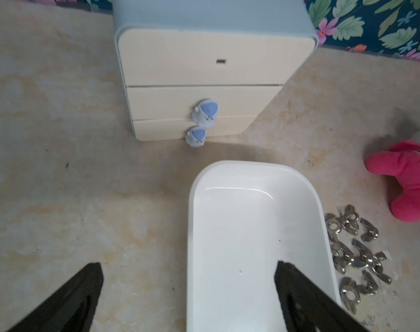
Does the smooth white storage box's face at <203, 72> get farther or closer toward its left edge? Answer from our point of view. Closer
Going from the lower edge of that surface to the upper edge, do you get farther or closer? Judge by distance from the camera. Closer
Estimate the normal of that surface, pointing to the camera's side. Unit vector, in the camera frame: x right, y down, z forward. x=0.19, y=0.93, z=-0.33
